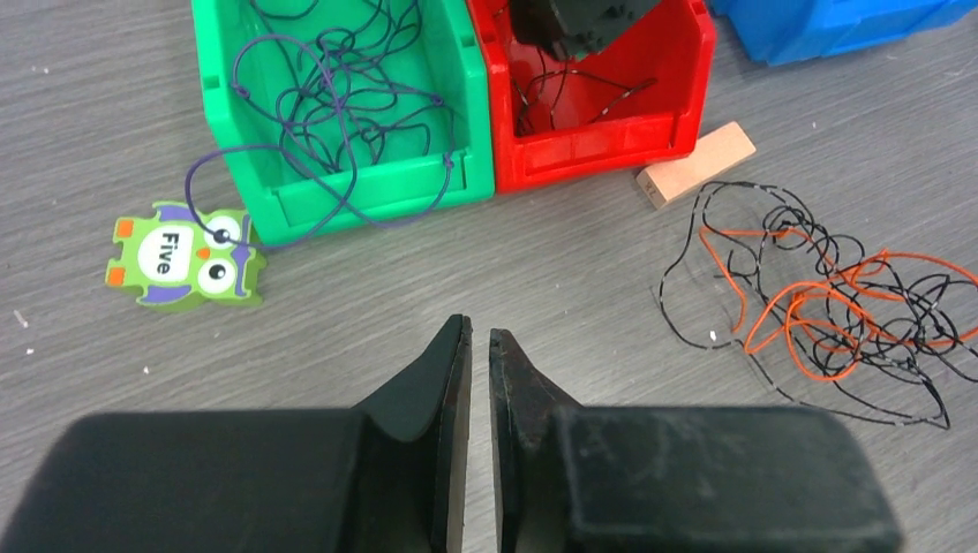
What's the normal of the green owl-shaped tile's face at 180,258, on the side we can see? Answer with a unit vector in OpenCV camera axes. (0.12, -0.25, -0.96)
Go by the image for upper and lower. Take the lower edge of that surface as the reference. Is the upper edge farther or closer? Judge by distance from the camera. Farther
